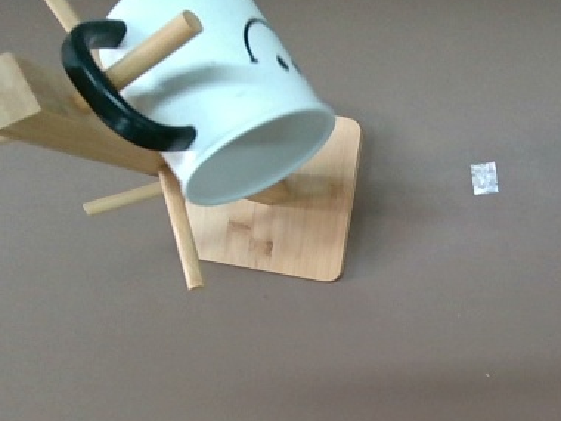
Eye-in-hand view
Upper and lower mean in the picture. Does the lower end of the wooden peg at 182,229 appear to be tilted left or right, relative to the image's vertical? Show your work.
Ends: lower 196,288; upper 166,167
Result: Right.
